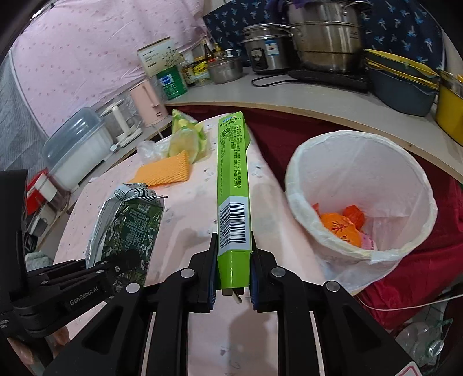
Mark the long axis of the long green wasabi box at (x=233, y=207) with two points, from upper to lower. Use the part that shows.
(x=233, y=111) and (x=233, y=303)
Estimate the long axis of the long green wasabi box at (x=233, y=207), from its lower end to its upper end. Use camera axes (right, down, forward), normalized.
(0.00, -0.87, 0.50)
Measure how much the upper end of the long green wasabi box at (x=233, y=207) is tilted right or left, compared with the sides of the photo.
0°
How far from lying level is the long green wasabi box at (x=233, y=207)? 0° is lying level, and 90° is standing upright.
15°
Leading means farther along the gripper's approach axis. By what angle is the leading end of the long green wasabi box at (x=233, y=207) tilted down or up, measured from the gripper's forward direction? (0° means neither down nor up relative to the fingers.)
47° up
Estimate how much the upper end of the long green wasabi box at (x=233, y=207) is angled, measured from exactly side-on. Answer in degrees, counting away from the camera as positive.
32
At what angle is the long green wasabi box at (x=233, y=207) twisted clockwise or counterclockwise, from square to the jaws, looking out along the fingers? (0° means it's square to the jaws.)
0°
